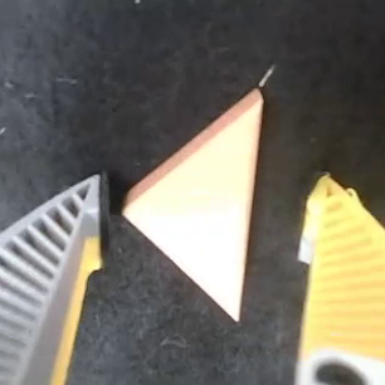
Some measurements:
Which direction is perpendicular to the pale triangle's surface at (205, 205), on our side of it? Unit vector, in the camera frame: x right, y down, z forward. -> (0.09, 0.50, -0.86)
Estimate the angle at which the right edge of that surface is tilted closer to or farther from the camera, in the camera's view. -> 7° farther from the camera
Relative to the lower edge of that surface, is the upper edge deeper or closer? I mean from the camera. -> closer
